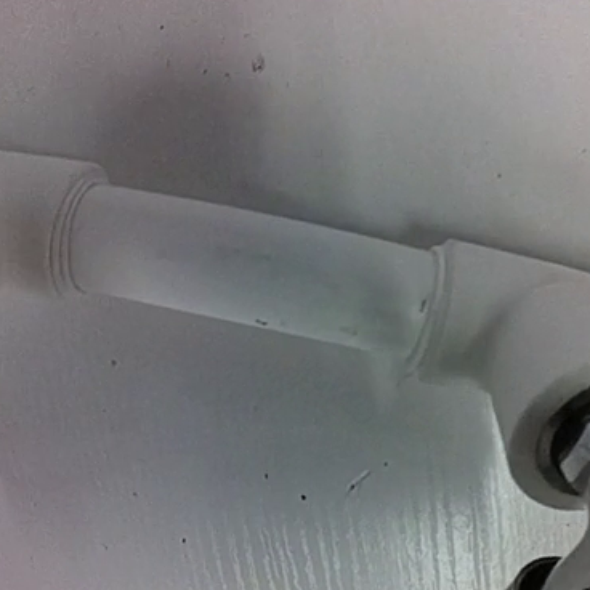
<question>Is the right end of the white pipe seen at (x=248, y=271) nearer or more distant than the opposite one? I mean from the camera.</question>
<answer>nearer</answer>
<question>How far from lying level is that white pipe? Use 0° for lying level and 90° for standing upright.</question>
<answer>1 deg</answer>
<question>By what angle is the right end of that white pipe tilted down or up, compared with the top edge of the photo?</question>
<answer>13 deg down</answer>
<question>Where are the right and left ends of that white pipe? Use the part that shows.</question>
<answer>(x=426, y=313) and (x=69, y=232)</answer>
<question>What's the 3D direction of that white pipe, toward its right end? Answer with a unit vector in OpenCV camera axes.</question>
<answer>[0.97, 0.23, -0.08]</answer>
